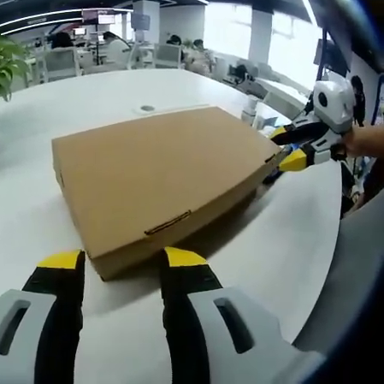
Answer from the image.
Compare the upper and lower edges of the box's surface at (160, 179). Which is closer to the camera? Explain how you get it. Normal (right, down, forward): [0.28, -0.66, -0.70]
Result: lower
